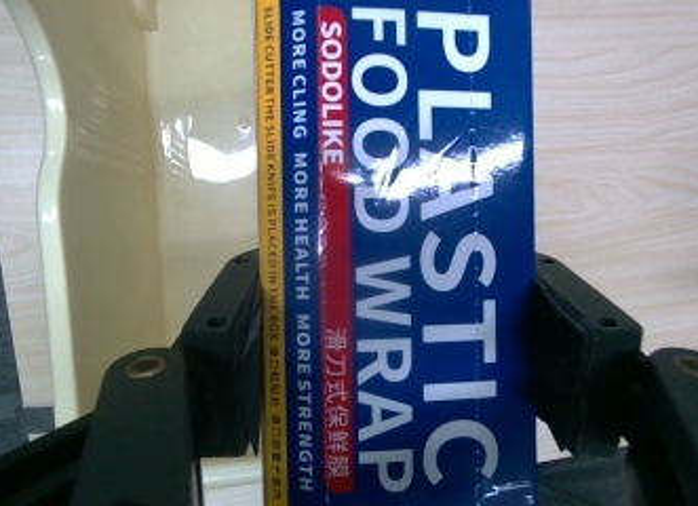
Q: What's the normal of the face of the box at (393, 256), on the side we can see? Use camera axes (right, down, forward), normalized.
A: x=0.10, y=-0.01, z=-1.00
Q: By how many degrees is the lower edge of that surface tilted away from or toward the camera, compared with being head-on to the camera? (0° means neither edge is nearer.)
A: 0°
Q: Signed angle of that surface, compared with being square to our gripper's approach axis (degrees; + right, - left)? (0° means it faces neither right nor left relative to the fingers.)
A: 5
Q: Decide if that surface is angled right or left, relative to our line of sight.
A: Right
